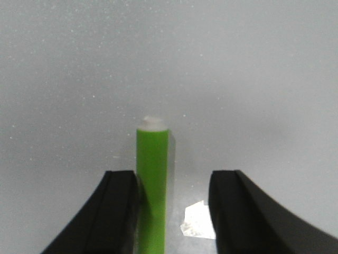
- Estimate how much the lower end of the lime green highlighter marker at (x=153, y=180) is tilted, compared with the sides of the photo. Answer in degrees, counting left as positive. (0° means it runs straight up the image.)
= 1
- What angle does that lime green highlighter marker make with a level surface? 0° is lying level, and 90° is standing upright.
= 0°
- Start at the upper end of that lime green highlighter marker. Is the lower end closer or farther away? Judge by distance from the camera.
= farther away
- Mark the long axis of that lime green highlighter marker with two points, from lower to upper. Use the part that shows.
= (x=152, y=253) and (x=154, y=116)
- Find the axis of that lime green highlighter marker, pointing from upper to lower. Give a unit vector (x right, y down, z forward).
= x=-0.02, y=0.99, z=0.11
